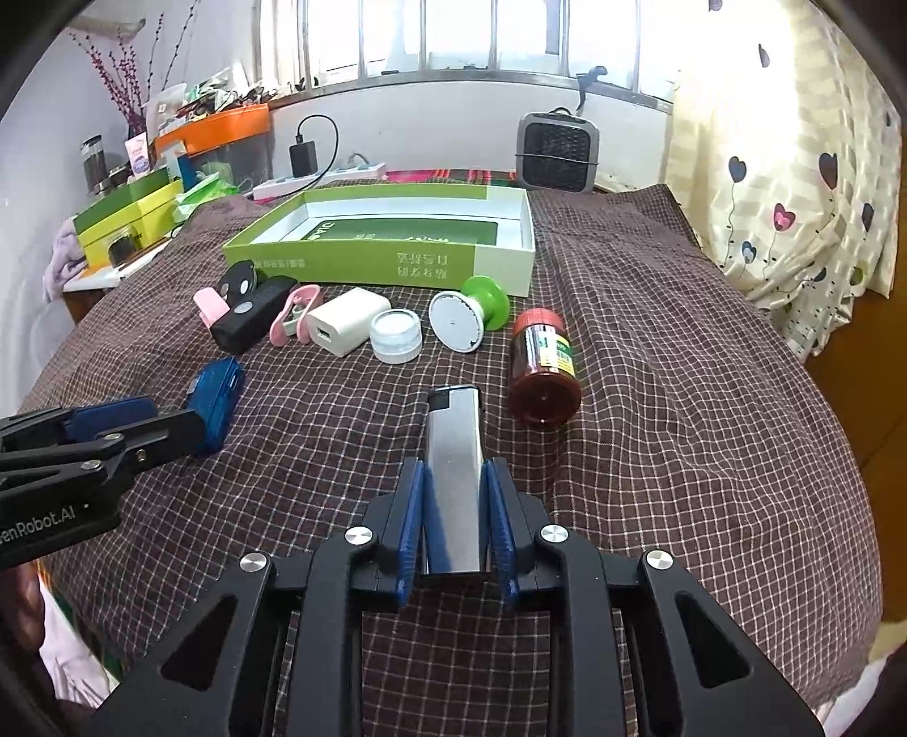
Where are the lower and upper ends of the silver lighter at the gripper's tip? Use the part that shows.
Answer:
[454, 574] and [453, 386]
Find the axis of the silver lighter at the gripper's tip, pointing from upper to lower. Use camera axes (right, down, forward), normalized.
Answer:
x=0.01, y=0.66, z=-0.75
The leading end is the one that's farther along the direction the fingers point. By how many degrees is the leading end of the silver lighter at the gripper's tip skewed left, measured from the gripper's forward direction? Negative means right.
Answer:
0
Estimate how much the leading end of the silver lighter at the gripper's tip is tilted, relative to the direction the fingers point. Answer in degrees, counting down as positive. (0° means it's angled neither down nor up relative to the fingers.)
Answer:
-28
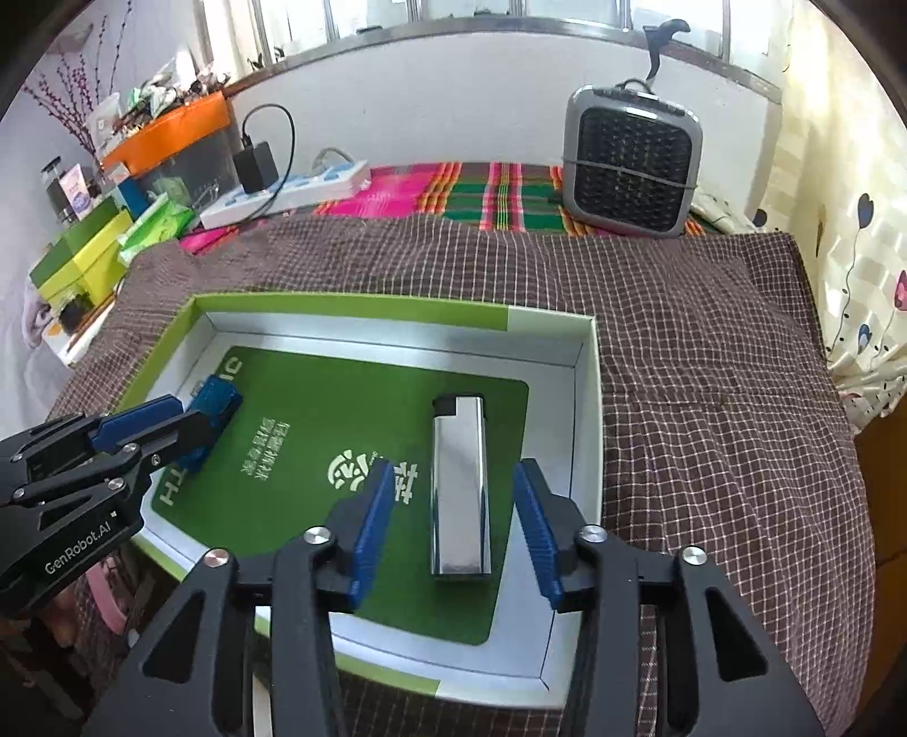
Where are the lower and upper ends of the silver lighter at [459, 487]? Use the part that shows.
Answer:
[461, 579] and [458, 394]
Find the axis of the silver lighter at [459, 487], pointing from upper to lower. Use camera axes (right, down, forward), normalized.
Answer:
x=0.01, y=0.80, z=-0.60
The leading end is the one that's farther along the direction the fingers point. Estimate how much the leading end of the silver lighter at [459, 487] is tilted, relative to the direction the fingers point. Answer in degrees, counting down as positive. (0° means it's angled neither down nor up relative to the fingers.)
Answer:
-40
